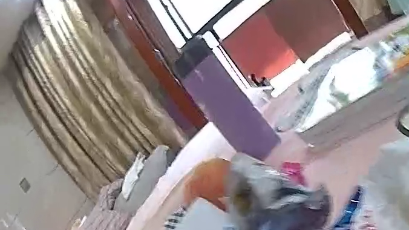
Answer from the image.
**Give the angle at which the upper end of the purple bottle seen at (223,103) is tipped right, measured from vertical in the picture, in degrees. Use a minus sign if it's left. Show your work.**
Ends: upper (183,47); lower (268,156)
Result: -38

